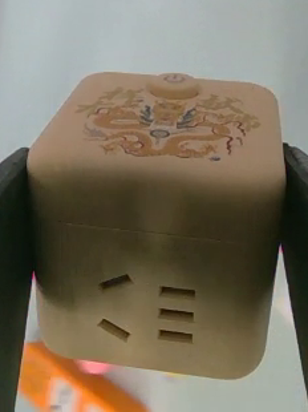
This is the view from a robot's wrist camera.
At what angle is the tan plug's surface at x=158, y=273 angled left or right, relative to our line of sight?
11° left
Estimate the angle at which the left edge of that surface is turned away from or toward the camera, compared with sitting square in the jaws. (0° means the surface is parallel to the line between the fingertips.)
9° away
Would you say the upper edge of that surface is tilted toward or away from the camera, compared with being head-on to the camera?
toward
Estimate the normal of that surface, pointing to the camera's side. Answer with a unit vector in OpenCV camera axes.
(-0.16, 0.55, -0.82)
